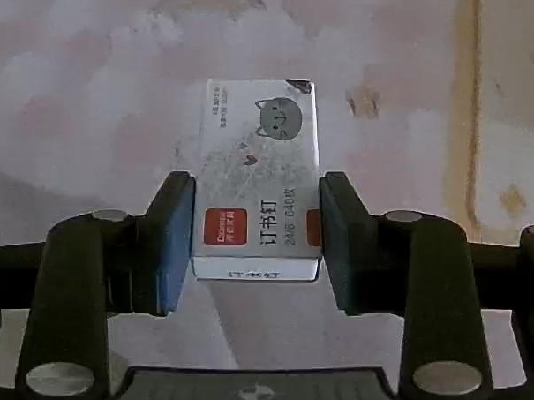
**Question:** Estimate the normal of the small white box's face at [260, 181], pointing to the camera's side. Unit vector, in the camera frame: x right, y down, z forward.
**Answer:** x=-0.01, y=-0.55, z=-0.83

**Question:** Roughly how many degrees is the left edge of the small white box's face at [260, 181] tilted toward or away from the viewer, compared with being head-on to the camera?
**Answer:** 1 degree away from the viewer.

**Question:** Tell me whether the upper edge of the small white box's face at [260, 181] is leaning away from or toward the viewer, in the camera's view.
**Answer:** Away from the viewer.

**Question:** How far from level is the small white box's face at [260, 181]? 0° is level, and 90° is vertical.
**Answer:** 3 degrees.

